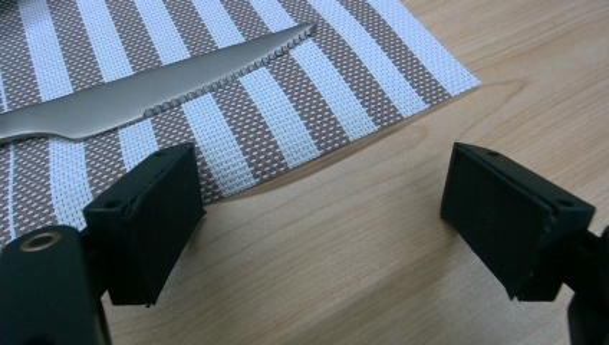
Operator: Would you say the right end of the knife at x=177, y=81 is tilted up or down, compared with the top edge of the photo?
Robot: Up.
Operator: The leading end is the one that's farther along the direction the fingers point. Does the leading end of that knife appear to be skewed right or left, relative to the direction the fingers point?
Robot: Right.
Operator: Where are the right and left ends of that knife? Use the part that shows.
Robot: x=316, y=31 and x=1, y=145
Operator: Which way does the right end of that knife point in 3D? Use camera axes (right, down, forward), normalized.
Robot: [0.89, -0.41, 0.19]
